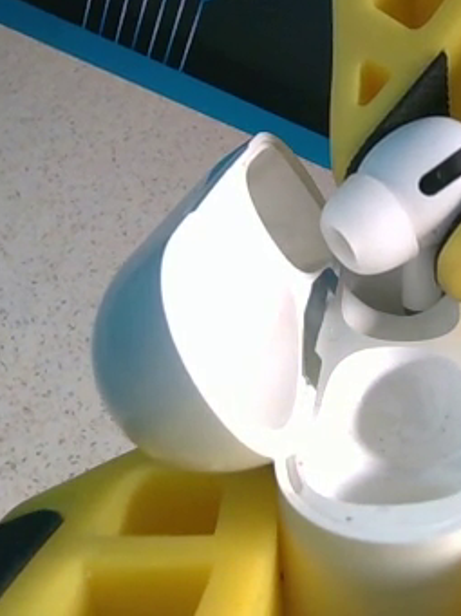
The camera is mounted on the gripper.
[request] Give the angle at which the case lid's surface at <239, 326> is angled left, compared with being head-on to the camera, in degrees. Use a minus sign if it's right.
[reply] -52
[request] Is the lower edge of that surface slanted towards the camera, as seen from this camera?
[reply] yes
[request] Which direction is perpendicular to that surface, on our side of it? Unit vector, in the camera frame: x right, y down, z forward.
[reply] x=0.75, y=-0.29, z=-0.60
